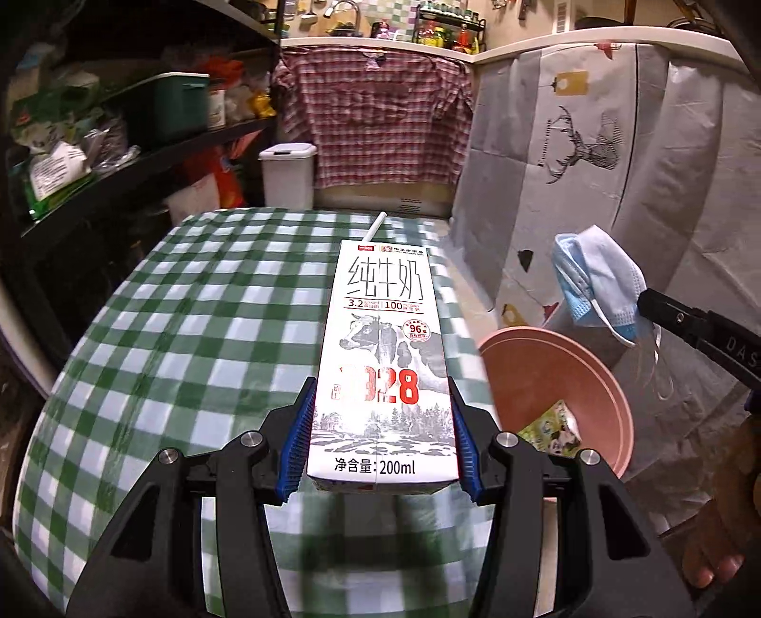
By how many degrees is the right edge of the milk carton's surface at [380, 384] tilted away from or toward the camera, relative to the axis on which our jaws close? away from the camera by 4°
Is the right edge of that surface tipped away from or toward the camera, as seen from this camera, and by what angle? away from the camera by 5°
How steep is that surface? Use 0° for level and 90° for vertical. 8°
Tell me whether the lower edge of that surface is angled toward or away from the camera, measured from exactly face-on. toward the camera
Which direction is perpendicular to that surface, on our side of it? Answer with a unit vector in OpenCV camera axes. [0.08, -0.67, -0.73]
